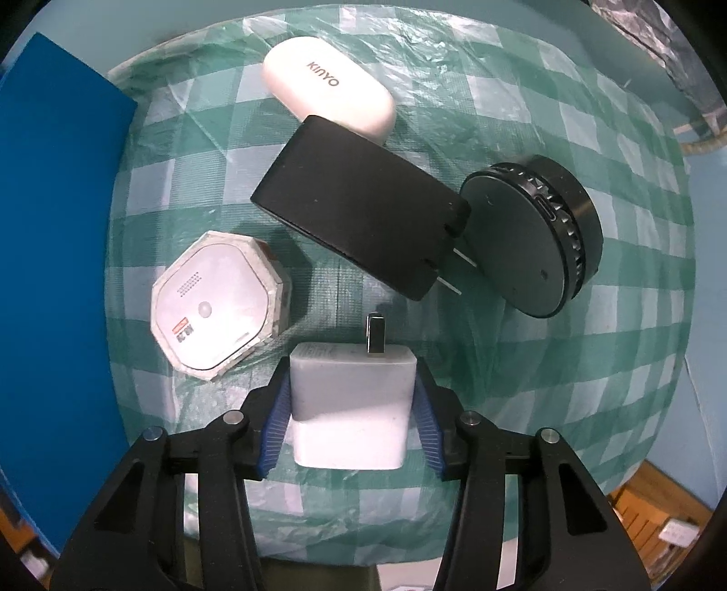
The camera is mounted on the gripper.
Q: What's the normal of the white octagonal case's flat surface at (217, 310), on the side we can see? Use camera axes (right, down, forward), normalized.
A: (0.04, 0.07, -1.00)
